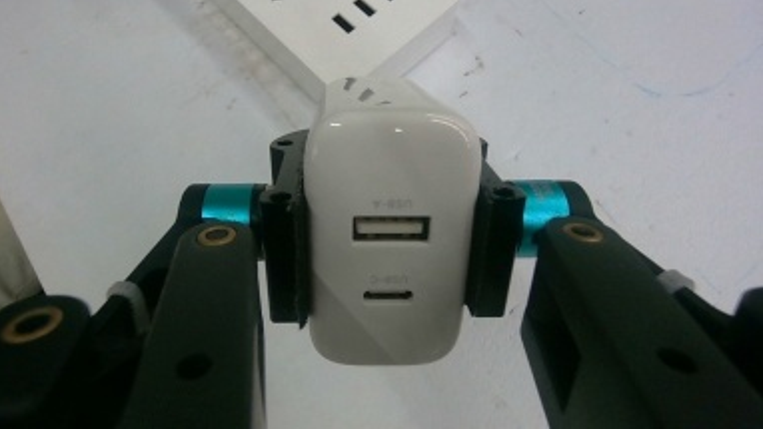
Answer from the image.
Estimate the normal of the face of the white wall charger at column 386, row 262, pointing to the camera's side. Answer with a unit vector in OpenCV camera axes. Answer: x=0.06, y=0.40, z=-0.92
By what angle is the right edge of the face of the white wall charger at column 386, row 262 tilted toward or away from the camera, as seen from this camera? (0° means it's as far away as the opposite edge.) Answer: 4° away.
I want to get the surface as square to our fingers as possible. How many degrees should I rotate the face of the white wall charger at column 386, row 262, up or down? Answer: Turn it 2° up.
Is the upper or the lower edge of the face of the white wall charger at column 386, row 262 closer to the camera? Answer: Upper.
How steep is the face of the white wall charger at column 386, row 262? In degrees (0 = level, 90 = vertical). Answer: 38°.
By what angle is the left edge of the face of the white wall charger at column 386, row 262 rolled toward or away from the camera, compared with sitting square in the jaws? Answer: 2° away.
